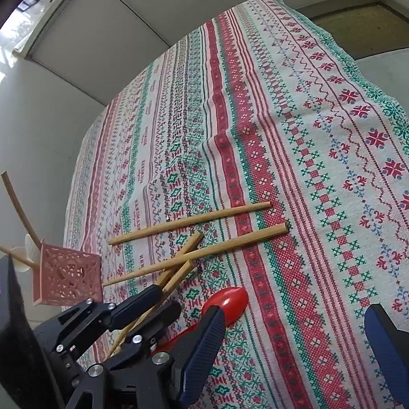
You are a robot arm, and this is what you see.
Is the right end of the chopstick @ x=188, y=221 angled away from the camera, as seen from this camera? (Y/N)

N

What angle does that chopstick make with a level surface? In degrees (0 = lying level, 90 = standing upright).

1°

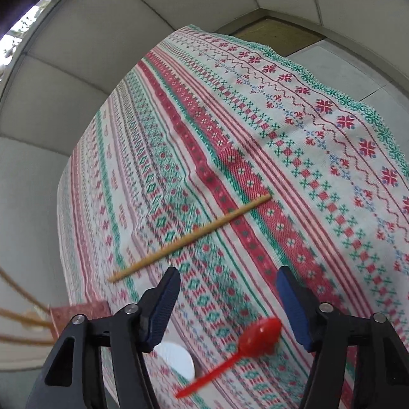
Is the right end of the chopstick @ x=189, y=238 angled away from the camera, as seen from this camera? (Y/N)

N

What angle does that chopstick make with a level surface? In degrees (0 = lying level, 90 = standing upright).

1°

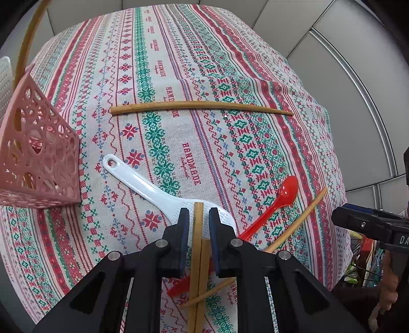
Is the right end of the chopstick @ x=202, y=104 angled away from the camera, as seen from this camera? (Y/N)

Y

